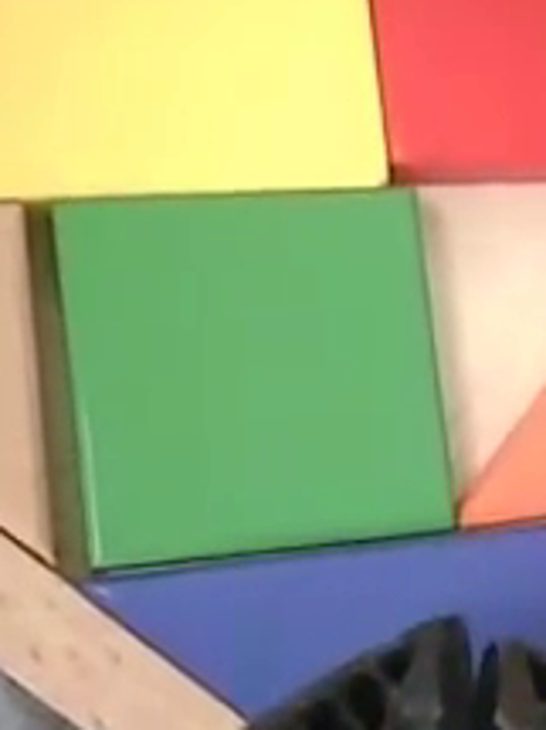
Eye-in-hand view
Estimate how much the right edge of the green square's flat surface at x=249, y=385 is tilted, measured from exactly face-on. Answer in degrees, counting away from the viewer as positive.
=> 7
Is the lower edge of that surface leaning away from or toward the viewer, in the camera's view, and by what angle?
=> 9 degrees toward
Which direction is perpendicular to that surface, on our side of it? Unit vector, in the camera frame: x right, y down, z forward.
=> x=0.14, y=-0.17, z=-0.98
